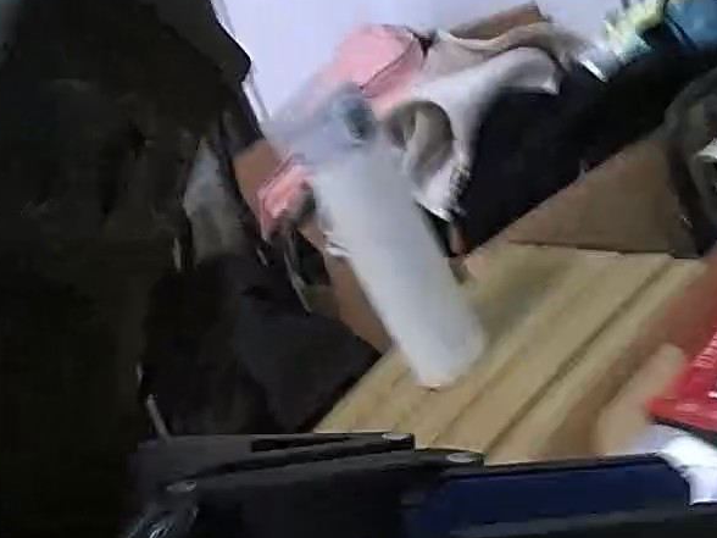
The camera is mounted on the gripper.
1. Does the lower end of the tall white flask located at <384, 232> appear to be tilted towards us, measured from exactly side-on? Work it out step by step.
Ends: lower <461, 373>; upper <319, 86>
Axis, upper to lower (right, down, forward): [0.51, 0.81, 0.29]
Result: no
